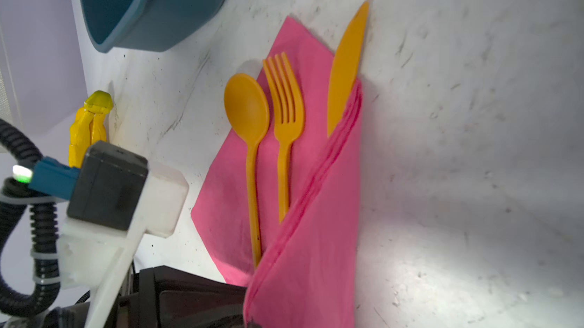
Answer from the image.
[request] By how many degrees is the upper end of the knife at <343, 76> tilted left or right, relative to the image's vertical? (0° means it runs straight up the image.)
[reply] 14 deg right
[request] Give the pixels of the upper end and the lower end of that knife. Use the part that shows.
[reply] <361, 0> and <328, 137>
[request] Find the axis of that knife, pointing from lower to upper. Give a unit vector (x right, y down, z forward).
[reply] (0.20, -0.97, -0.16)
